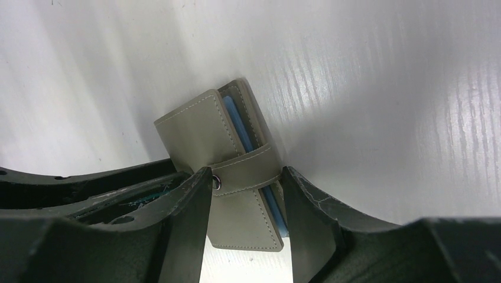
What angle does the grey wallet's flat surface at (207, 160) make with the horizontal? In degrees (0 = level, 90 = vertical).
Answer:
2°
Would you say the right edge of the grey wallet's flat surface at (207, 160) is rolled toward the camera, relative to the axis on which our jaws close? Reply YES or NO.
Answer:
YES
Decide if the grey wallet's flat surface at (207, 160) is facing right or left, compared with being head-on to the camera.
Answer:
left
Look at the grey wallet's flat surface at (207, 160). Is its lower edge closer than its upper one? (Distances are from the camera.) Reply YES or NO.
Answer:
NO
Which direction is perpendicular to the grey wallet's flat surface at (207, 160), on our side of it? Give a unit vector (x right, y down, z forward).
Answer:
[-0.55, 0.28, -0.79]
